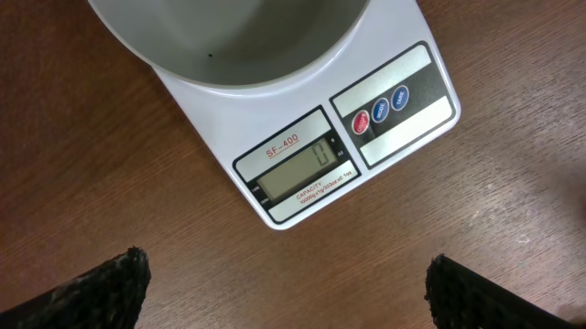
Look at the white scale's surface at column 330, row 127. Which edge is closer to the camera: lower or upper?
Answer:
Upper
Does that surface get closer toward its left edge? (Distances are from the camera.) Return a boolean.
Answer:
True
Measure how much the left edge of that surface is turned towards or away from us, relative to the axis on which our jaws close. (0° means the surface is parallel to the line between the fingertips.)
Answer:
5° towards
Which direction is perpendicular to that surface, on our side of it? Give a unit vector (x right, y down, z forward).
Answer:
(0.09, 0.28, -0.96)
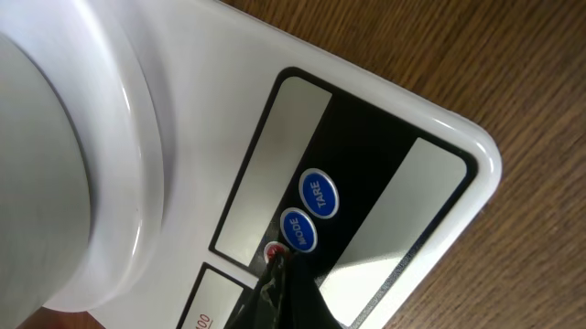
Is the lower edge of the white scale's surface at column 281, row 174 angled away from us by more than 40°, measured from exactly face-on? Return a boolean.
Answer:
False
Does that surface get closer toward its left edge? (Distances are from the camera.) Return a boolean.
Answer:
False
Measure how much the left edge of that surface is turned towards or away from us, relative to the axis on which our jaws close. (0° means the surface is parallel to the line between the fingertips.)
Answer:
18° away
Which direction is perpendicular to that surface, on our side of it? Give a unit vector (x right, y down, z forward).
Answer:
(-0.31, 0.26, -0.92)
